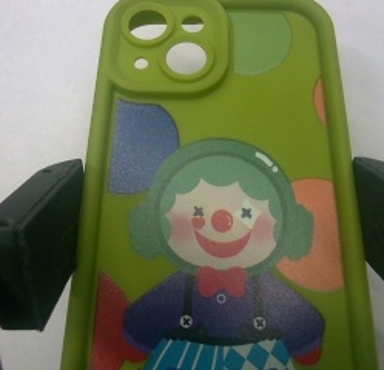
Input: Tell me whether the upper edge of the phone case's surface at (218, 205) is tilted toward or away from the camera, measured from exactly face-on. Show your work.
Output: Normal (right, down, forward): [-0.02, -0.32, -0.95]
Result: away
